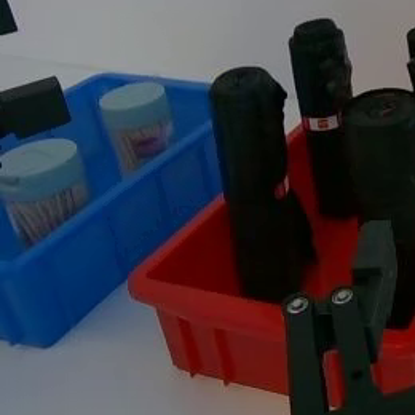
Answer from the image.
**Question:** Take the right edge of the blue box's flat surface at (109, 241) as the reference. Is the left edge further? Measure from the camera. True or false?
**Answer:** False

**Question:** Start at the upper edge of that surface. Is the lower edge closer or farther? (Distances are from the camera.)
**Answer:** Farther

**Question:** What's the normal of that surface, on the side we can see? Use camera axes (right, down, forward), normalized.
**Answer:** (0.80, 0.25, -0.55)

